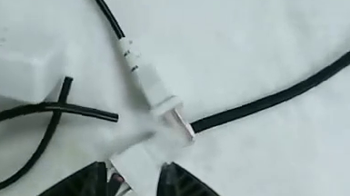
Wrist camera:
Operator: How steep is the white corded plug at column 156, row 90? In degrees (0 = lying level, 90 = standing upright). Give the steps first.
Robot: Ends: upper column 118, row 40; lower column 193, row 139
Axis, lower to upper (right, down, forward): [-0.60, -0.80, -0.03]
Up: [0.00, 0.07, -1.00]
Result: 1 degree
